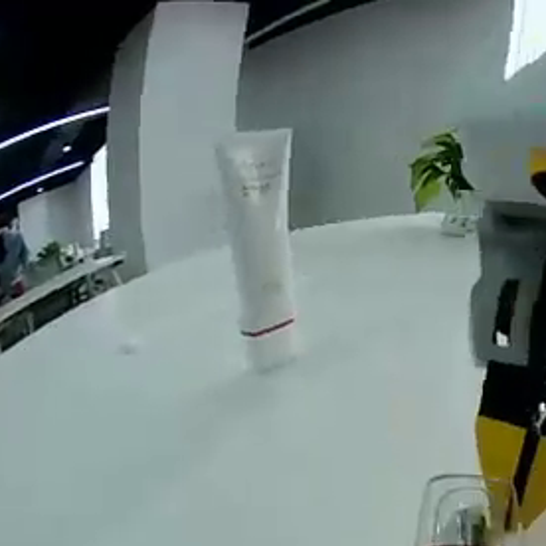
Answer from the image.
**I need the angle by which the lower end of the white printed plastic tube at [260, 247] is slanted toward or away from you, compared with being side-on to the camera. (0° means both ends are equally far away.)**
5 degrees away from me

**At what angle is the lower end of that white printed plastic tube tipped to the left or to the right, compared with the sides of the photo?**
5 degrees to the right

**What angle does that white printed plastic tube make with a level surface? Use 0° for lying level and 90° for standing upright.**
87 degrees

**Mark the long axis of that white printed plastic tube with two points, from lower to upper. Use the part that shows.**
[275, 366] and [256, 129]

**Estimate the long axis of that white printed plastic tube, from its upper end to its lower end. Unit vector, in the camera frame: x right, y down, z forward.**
(0.14, 0.98, 0.15)

